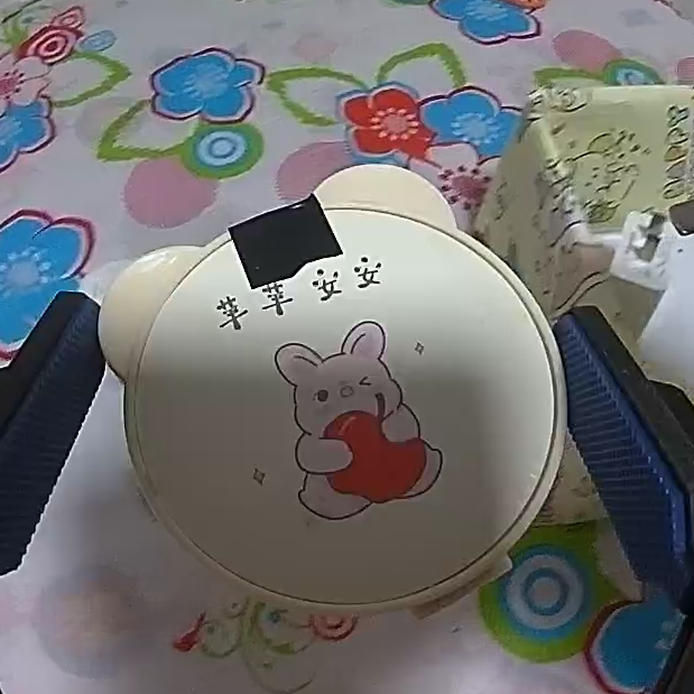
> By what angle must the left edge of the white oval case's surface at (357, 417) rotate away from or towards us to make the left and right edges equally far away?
turn it 3 degrees away from us
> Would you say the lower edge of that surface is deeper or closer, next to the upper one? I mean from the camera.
closer
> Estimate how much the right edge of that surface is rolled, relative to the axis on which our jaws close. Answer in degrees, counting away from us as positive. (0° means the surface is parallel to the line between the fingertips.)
-1
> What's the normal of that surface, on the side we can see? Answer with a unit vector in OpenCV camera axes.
x=0.03, y=-0.31, z=-0.95
